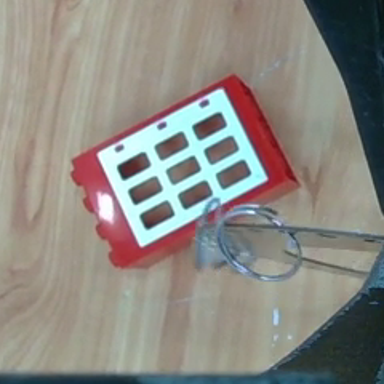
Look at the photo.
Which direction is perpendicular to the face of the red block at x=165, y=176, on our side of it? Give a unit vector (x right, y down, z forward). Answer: [-0.34, -0.08, -0.94]
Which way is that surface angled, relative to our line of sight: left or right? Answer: left
